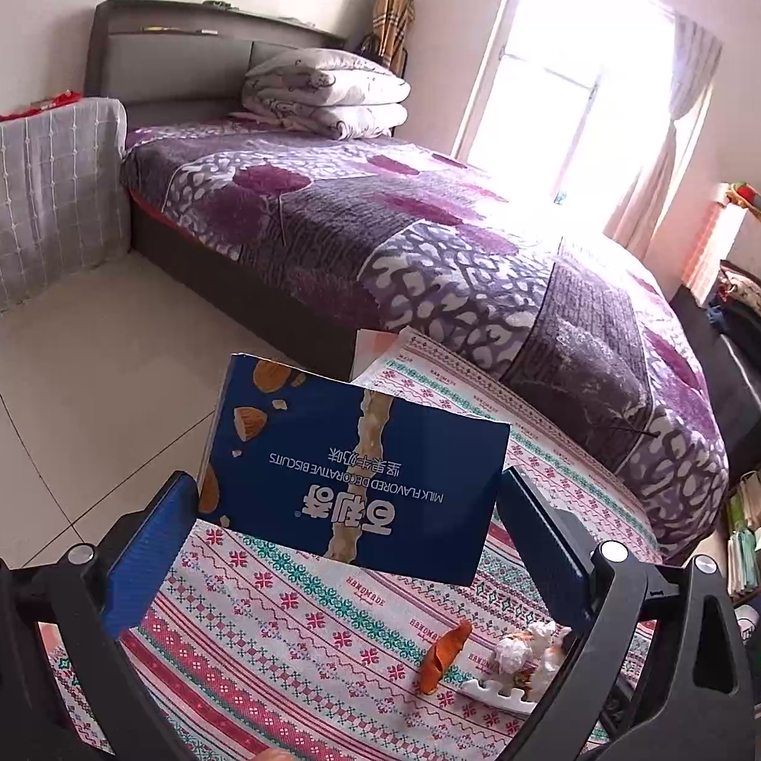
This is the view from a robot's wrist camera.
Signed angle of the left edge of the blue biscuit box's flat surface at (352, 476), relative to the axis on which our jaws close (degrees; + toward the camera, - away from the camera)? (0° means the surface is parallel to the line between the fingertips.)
3
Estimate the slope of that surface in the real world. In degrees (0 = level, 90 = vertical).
32°
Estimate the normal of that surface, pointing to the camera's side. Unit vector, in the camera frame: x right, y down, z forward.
x=0.15, y=-0.18, z=-0.97
